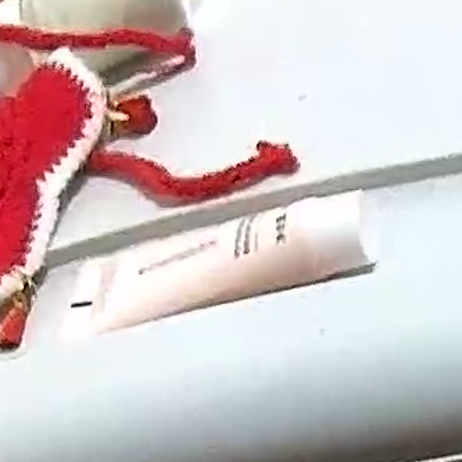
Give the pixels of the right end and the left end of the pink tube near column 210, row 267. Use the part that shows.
column 365, row 227 and column 59, row 314
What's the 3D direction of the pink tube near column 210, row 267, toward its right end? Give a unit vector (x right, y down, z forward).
[0.88, -0.22, -0.43]
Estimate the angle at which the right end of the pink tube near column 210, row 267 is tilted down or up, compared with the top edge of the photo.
Up by 16 degrees
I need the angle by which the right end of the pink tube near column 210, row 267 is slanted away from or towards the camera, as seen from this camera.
Towards by 28 degrees
